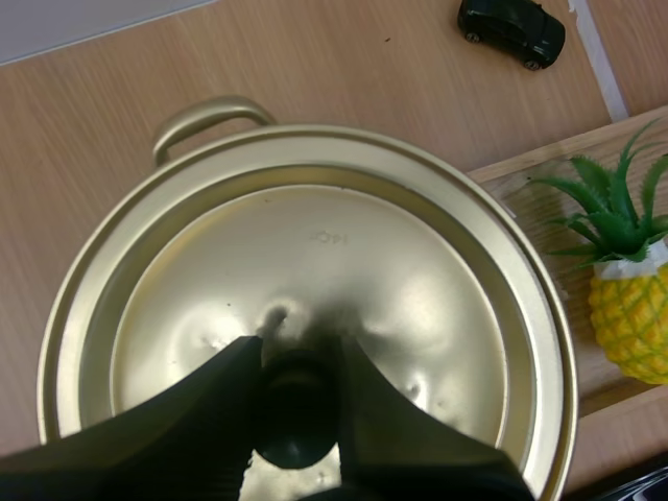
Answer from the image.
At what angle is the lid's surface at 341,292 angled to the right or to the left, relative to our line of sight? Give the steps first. Normal (right, down, forward): (-0.02, -0.02, -1.00)
Result: 0 degrees
